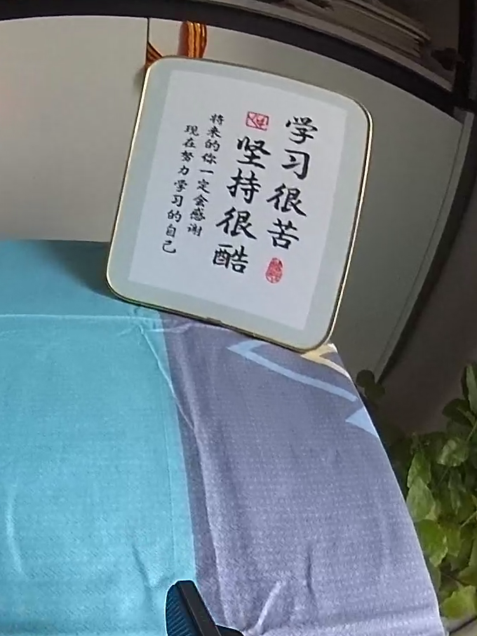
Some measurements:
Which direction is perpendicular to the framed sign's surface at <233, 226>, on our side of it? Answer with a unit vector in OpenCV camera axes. (-0.01, 0.04, -1.00)
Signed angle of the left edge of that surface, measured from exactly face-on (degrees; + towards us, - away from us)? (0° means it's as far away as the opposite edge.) -1
